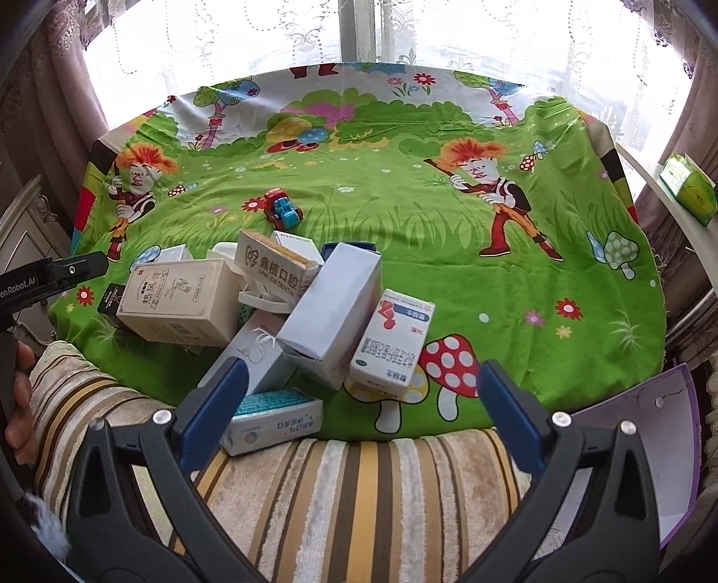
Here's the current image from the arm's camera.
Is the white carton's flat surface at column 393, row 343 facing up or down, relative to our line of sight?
up
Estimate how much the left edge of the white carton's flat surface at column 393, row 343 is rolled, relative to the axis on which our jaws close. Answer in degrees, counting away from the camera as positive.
1
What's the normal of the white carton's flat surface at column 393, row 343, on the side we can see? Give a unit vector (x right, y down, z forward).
(-0.03, -0.56, -0.83)
